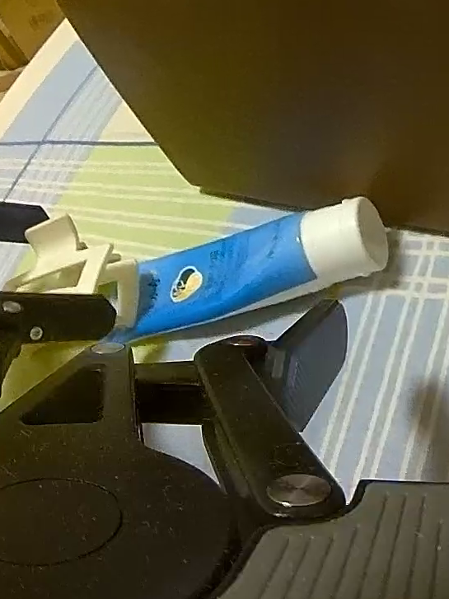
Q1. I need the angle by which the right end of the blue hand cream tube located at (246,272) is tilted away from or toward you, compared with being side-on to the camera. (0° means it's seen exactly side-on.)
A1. toward me by 36°

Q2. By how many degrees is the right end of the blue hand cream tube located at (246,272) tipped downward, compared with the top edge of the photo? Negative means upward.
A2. -17

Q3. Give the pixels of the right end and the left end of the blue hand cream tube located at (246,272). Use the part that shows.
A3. (384,229) and (109,313)

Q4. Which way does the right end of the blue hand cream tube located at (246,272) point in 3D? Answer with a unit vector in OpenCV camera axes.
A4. (0.77, -0.23, -0.60)

